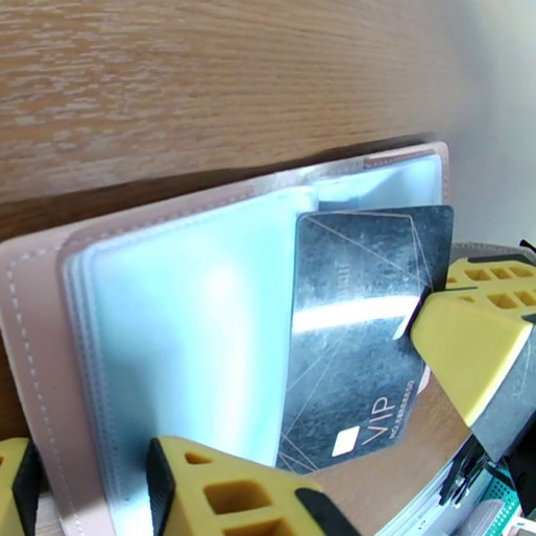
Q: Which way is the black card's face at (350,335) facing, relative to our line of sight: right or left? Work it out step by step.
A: Normal (right, down, forward): [0.37, 0.28, -0.89]
Result: right
